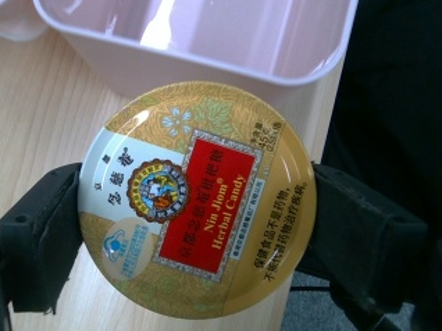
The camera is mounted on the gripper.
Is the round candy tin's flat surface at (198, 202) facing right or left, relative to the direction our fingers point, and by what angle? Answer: left by 2°
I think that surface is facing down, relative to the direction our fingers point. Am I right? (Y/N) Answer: N
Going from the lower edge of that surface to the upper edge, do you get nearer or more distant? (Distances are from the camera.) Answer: nearer
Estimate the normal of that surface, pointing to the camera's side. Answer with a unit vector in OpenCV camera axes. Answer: (0.16, 0.07, -0.98)
